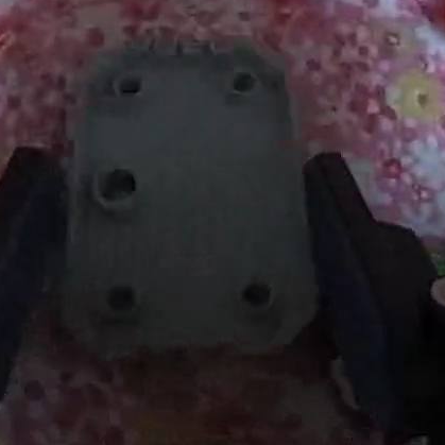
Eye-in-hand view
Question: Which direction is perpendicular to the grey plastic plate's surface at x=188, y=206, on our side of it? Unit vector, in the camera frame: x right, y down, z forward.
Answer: [0.06, -0.35, -0.93]

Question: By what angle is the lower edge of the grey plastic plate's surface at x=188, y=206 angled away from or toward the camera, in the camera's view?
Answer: toward the camera by 22°

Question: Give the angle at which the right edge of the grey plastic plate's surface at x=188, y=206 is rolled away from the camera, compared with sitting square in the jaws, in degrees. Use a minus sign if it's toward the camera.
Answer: -1

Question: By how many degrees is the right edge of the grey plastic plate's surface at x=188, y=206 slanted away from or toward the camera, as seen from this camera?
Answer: away from the camera by 1°

